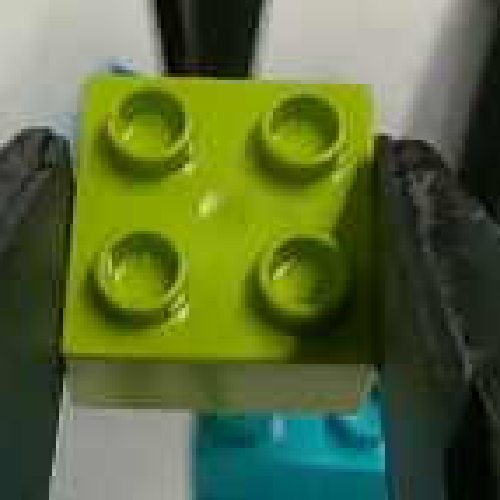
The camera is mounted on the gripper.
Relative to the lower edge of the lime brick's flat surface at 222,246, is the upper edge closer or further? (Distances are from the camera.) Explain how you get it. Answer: Normal (right, down, forward): x=0.04, y=-0.36, z=-0.93
Result: further
